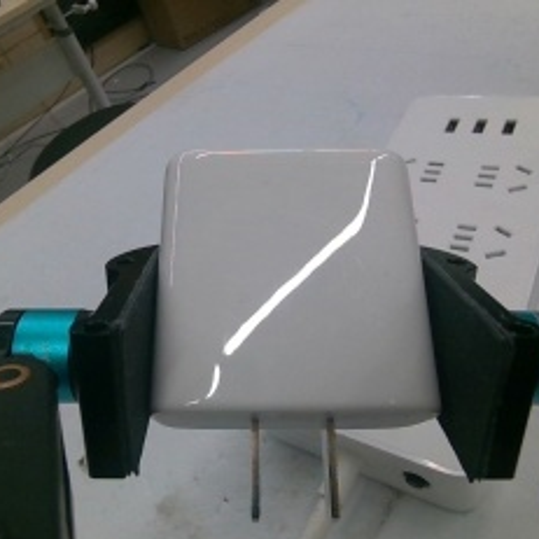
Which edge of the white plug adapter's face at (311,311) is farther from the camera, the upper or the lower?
Upper.

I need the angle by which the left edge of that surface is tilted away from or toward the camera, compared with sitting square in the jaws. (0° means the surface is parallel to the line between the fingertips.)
Away by 1 degree.

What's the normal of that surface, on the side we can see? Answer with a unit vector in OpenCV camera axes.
[0.04, -0.40, -0.92]

